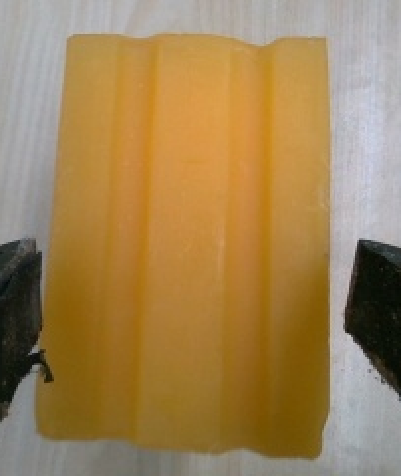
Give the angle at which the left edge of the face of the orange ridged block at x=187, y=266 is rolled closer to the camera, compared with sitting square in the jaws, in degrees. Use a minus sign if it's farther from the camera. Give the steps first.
Normal (right, down, forward): [0.03, -0.14, -0.99]
Line between the fingertips: [0.99, 0.00, 0.10]
Result: -4

